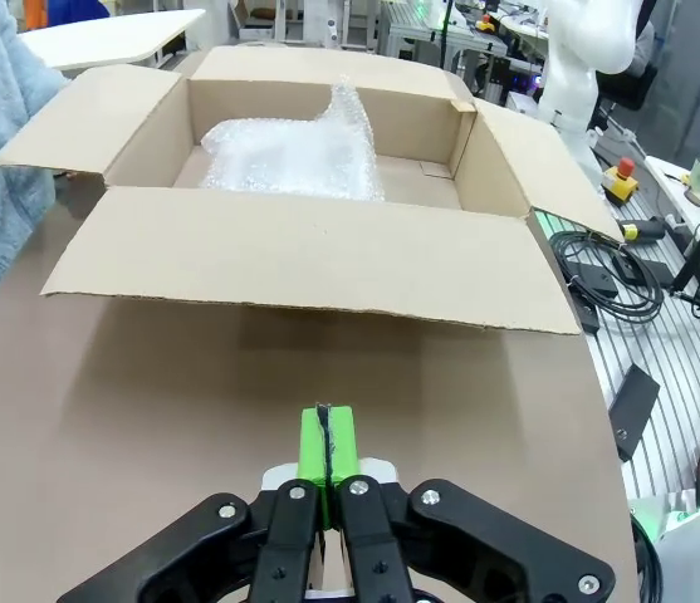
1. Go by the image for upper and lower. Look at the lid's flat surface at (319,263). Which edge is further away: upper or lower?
Upper
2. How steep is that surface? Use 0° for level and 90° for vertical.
4 degrees
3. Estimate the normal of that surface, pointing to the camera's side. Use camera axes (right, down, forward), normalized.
(0.13, -0.73, -0.67)
